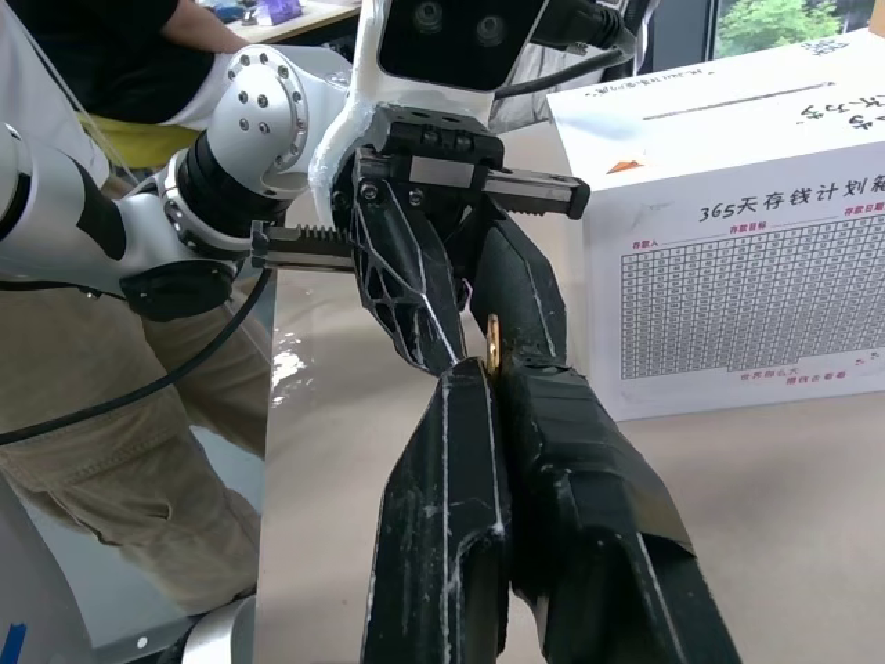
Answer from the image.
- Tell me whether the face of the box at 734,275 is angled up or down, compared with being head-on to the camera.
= down
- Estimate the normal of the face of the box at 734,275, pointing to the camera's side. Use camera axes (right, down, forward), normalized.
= x=-0.05, y=0.61, z=-0.79
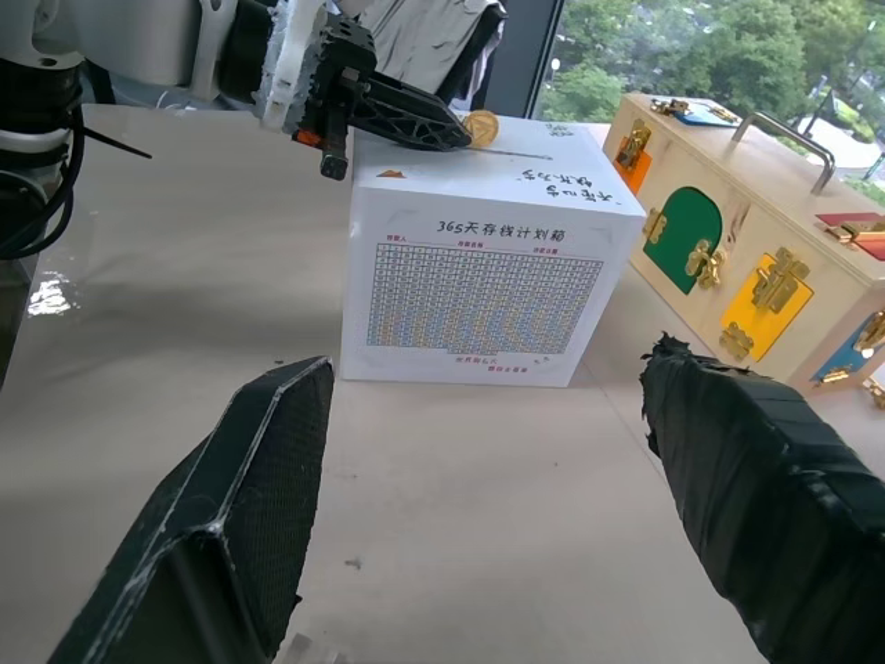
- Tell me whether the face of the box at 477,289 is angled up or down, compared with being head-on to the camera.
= down
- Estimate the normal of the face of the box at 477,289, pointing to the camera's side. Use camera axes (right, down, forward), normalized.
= x=0.12, y=0.62, z=-0.77
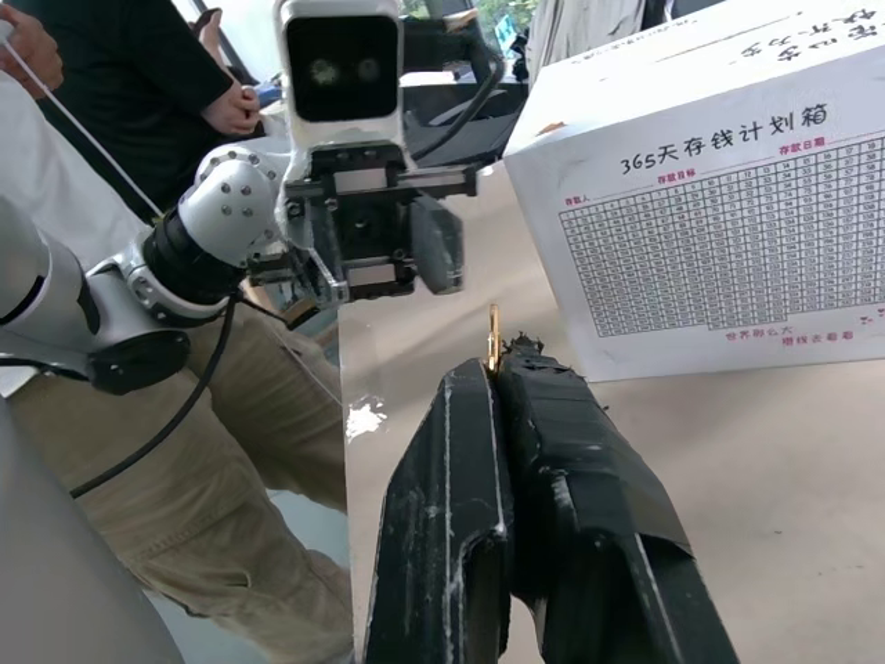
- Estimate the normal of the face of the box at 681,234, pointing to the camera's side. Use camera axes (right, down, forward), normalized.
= x=-0.41, y=0.63, z=-0.66
